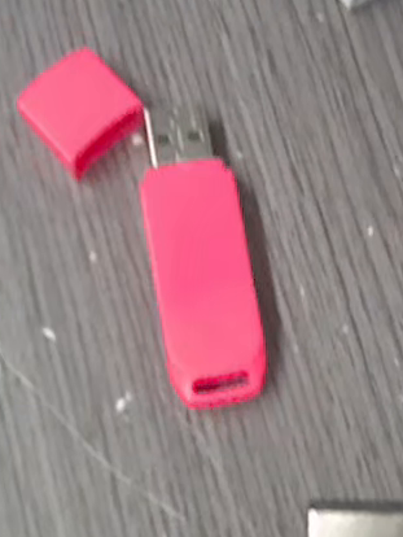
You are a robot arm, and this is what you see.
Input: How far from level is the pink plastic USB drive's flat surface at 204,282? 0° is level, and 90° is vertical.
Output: 1 degree
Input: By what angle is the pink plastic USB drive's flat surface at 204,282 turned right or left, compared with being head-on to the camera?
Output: 0 degrees
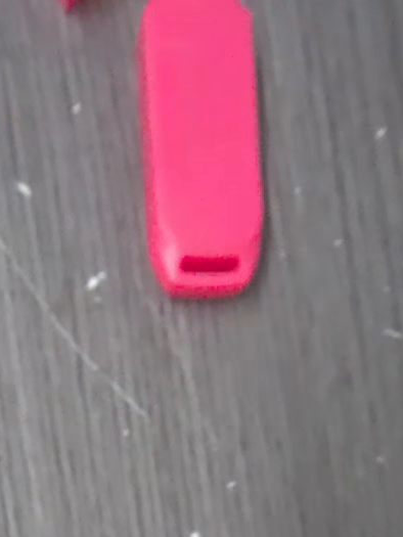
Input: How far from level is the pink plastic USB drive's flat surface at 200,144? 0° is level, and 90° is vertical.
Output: 3 degrees
